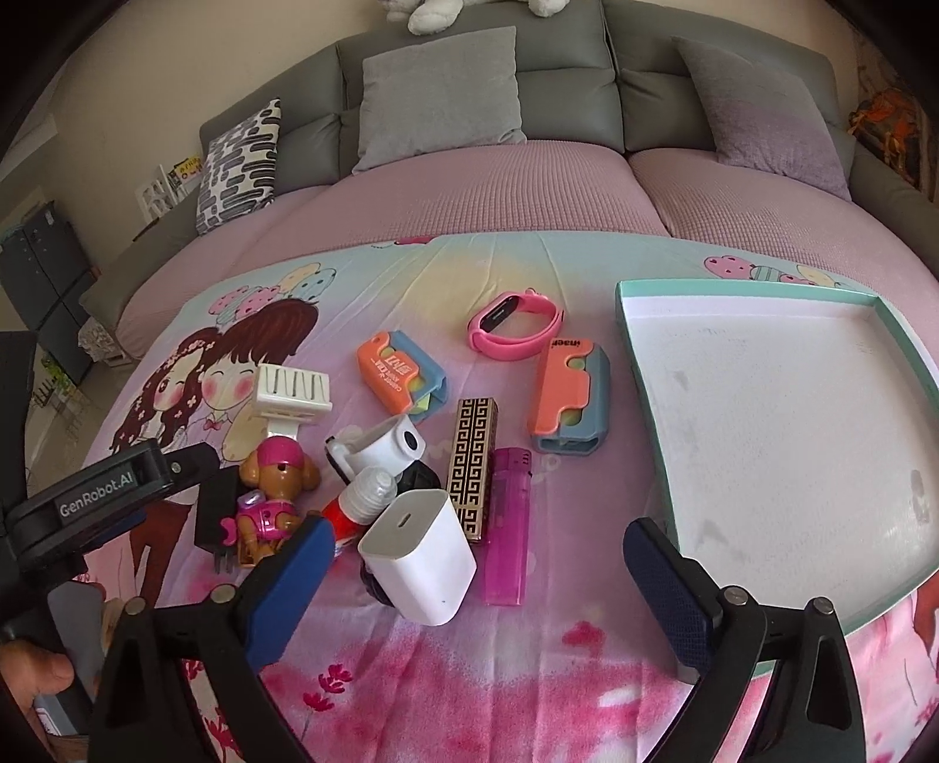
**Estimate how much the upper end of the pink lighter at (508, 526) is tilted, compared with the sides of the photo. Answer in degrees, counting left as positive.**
-4

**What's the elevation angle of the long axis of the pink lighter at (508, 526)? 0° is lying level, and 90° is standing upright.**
2°.

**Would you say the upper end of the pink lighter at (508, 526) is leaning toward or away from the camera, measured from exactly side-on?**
Away from the camera.

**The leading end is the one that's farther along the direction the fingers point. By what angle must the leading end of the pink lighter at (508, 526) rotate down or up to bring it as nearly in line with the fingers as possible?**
Turn it down by 42°.

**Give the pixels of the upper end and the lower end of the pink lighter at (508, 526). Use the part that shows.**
(513, 447) and (502, 605)

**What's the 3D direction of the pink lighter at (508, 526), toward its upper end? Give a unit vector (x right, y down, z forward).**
[0.10, -0.78, 0.62]

